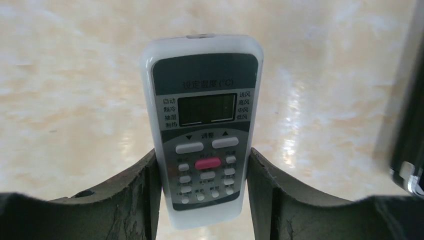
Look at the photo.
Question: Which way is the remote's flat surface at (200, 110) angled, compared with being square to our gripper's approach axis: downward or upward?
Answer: upward

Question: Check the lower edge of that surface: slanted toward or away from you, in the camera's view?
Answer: away from me

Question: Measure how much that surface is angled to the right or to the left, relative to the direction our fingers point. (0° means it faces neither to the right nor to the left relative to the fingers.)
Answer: 14° to the right

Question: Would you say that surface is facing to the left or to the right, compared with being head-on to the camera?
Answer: to the right

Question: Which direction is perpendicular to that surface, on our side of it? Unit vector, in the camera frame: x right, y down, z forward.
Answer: x=0.23, y=0.52, z=-0.82

